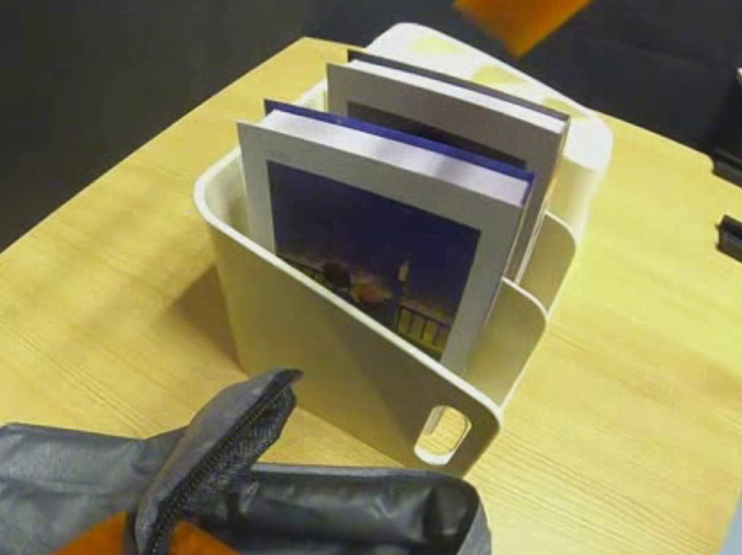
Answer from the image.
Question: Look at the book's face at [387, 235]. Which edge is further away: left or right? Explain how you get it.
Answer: Normal (right, down, forward): (-0.45, 0.60, -0.67)
Result: Left.

